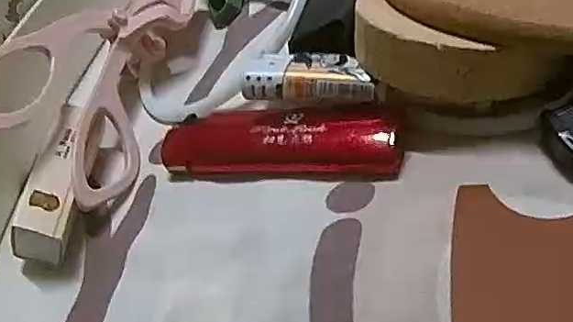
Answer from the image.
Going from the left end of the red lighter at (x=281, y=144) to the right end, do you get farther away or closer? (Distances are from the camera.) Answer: closer
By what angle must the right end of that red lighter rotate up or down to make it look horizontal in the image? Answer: turn it 1 degree down
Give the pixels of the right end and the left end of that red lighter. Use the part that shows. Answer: (x=404, y=144) and (x=160, y=147)
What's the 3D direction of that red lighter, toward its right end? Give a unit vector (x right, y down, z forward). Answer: [0.91, 0.02, -0.42]
